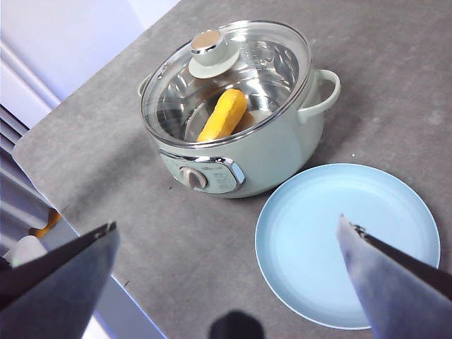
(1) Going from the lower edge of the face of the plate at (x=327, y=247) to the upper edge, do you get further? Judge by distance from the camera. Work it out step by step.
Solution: Normal (right, down, forward): x=-0.33, y=-0.56, z=-0.76
Result: Yes
